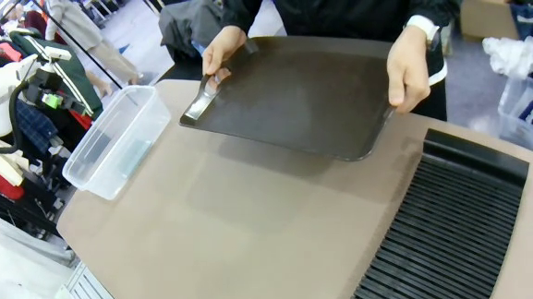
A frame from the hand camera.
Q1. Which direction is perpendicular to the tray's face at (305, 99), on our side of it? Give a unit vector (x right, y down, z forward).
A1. [-0.46, -0.56, -0.69]

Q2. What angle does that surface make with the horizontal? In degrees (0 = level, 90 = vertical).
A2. 3°

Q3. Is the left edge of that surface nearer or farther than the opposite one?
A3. Farther

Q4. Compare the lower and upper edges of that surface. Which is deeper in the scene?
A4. Upper

